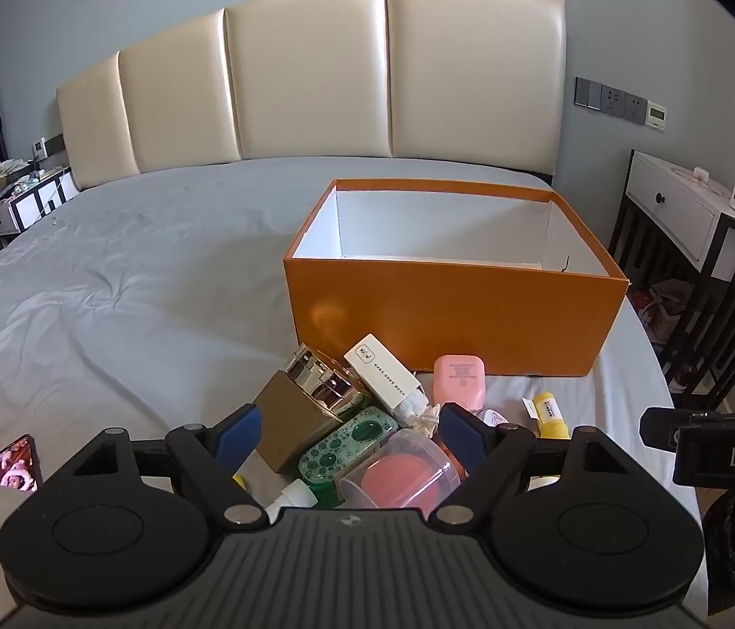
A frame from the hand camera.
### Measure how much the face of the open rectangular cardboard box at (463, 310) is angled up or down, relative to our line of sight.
down by 37 degrees

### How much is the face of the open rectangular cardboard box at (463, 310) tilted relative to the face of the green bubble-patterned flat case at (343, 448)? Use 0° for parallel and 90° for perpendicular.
89 degrees

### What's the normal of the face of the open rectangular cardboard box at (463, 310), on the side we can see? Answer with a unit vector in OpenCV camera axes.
(-0.13, 0.61, -0.78)

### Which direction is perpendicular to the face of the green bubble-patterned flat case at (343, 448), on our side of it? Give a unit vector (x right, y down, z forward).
(-0.07, -0.78, -0.63)

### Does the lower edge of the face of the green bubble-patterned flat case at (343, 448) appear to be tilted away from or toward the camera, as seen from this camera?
toward

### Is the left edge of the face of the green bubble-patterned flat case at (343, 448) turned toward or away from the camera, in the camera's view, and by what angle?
away by 7 degrees

